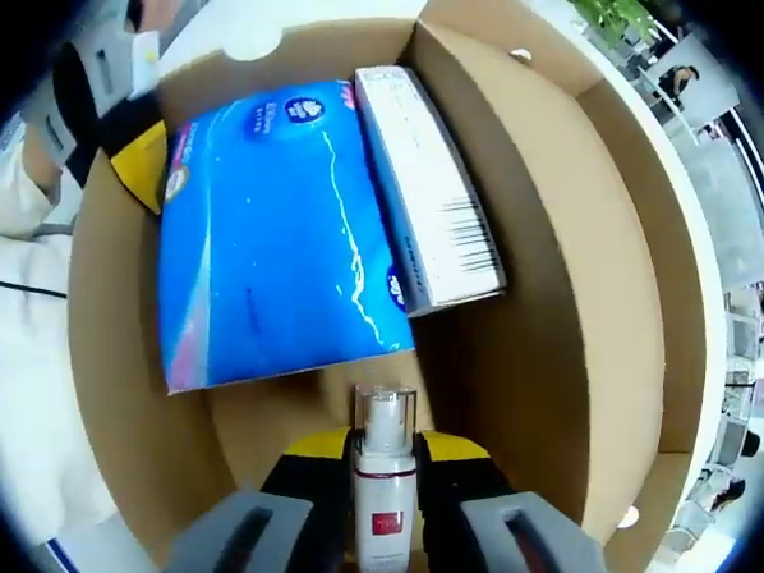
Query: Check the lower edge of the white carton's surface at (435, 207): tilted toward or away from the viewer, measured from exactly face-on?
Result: toward
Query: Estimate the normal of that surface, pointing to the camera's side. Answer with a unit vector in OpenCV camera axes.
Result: [0.04, -0.19, -0.98]
